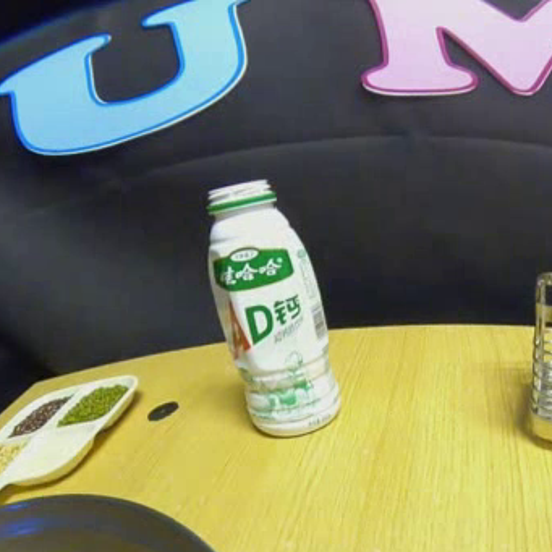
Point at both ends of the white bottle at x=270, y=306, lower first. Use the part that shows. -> x=302, y=433 and x=240, y=184
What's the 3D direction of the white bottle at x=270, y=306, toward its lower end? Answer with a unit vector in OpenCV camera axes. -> [0.21, 0.97, 0.09]
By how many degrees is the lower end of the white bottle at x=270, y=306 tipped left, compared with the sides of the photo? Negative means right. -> -14
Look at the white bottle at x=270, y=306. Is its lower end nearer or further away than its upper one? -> Further away.
